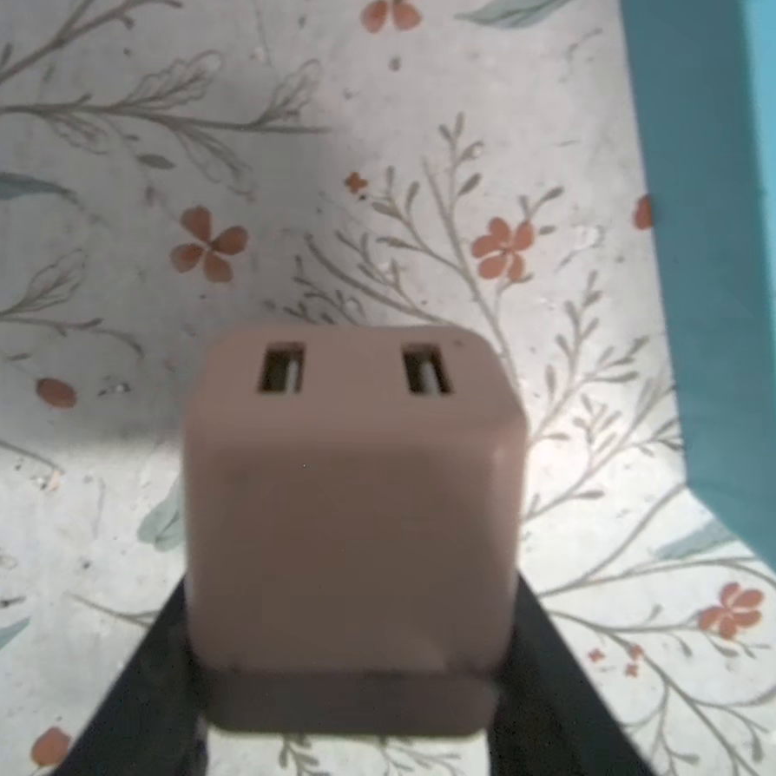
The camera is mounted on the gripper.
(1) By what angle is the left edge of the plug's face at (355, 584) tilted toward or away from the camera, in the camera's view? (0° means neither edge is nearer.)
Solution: 0 degrees
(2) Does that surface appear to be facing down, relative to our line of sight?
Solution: Yes
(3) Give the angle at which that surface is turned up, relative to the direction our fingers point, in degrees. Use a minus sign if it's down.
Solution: 12
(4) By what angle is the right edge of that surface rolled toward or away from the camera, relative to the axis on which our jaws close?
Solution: Toward by 2 degrees
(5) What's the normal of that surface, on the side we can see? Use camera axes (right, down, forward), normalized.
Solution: [0.05, 0.45, -0.89]
